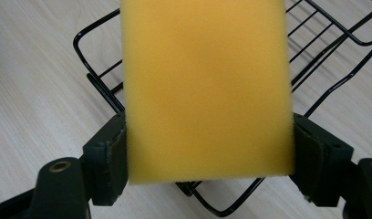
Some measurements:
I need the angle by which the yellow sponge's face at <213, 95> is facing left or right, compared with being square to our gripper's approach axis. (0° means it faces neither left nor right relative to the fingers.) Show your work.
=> Normal (right, down, forward): [-0.03, 0.00, -1.00]
Fingers: [0.01, -0.31, 0.95]
Result: Left by 1°.
